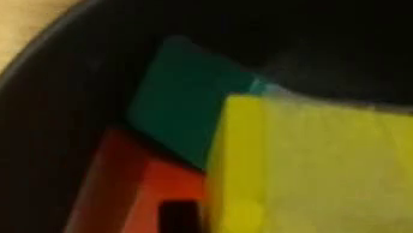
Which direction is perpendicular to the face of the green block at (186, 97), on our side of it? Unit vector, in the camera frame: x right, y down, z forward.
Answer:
x=-0.41, y=-0.17, z=-0.89
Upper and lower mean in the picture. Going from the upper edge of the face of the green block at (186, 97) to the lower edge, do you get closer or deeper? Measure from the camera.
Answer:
closer
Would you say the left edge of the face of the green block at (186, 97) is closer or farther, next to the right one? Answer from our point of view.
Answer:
farther
